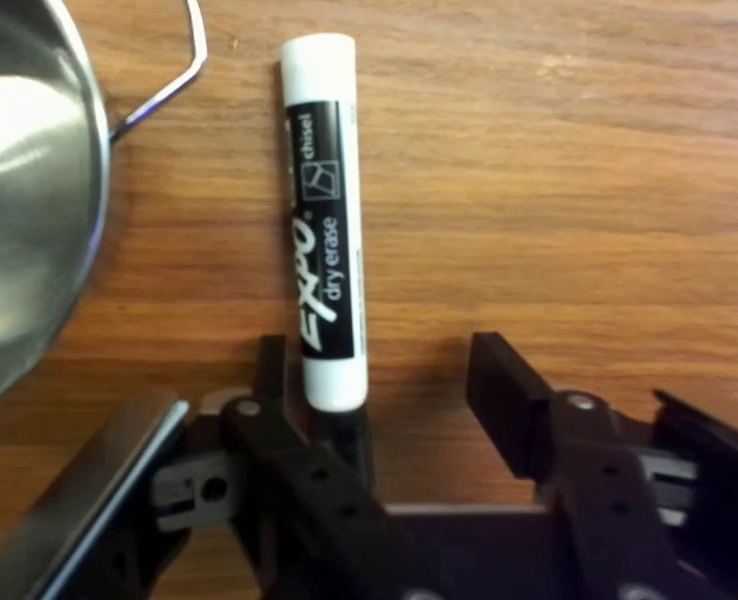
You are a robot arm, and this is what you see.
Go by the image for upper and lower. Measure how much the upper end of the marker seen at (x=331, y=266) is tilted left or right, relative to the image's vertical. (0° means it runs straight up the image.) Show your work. Ends: upper (x=321, y=33); lower (x=340, y=488)
Result: left by 2 deg
